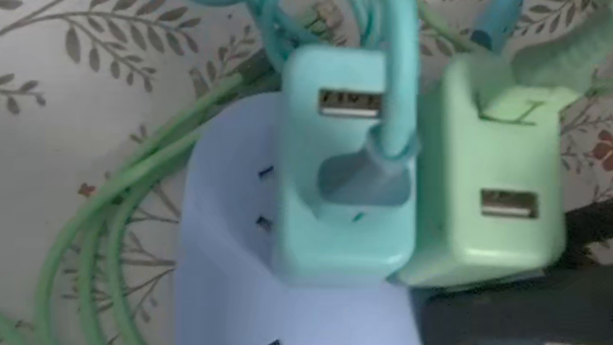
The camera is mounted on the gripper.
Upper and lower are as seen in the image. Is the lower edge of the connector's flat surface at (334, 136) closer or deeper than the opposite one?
closer
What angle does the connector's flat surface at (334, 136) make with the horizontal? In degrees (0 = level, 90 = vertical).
6 degrees
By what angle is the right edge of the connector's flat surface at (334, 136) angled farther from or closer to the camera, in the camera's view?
7 degrees farther
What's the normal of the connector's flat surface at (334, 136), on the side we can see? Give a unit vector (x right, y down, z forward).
x=0.07, y=-0.22, z=-0.97
